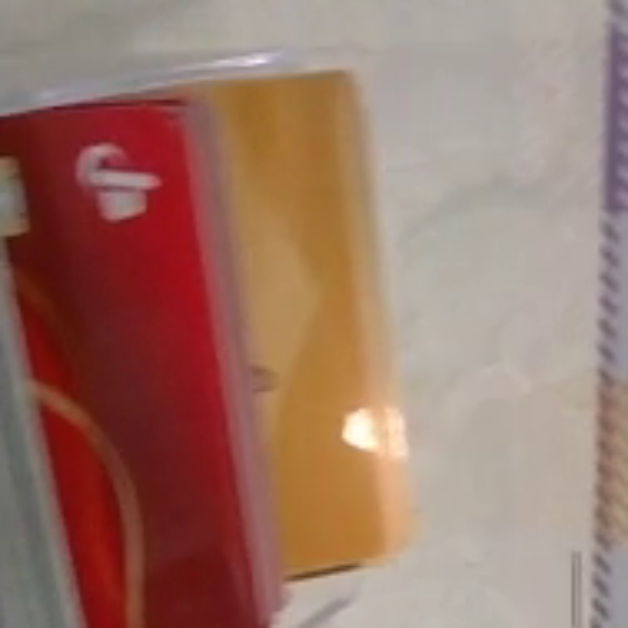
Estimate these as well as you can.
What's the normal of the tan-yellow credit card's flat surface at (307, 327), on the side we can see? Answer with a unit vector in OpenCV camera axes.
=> (0.19, 0.23, -0.96)
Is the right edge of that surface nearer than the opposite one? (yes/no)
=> No.
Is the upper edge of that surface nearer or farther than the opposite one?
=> Nearer.
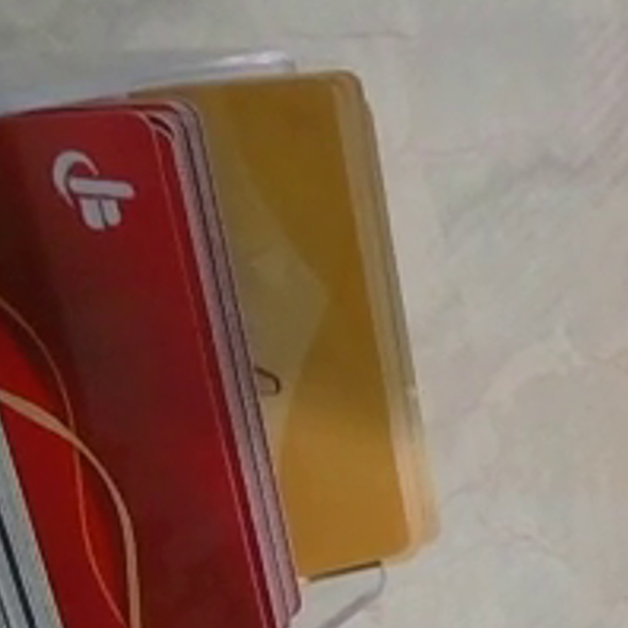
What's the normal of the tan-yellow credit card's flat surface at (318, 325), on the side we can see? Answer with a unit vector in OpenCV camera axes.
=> (0.13, 0.25, -0.96)
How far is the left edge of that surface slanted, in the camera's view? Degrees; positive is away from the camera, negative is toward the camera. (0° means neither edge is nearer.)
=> -8
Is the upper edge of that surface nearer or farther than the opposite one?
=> Nearer.
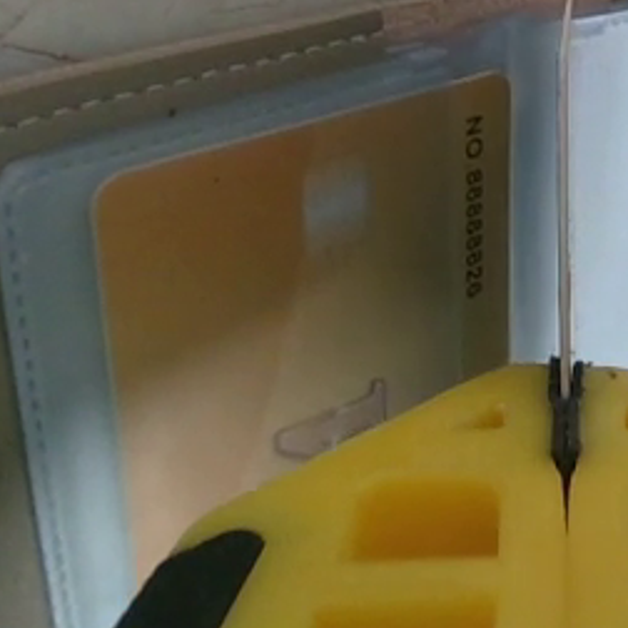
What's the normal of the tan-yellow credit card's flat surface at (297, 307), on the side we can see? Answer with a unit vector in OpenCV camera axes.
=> (0.57, 0.39, -0.72)
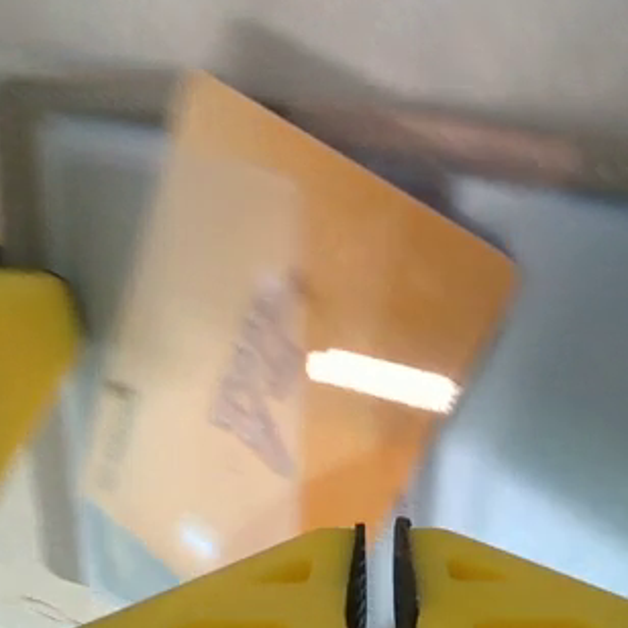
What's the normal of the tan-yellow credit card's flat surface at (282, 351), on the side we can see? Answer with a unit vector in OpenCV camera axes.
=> (-0.48, 0.27, -0.84)
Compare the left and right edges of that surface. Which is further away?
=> Left.
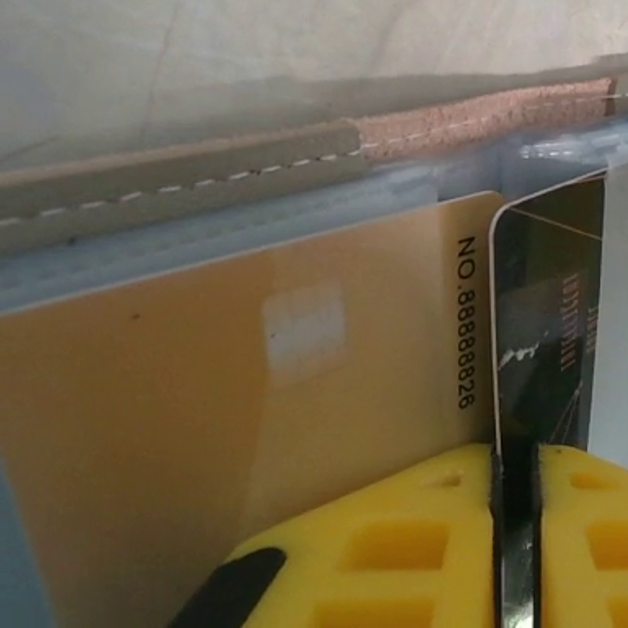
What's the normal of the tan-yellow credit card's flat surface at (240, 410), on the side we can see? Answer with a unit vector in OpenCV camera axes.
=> (0.37, 0.37, -0.85)
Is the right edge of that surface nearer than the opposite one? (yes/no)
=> No.
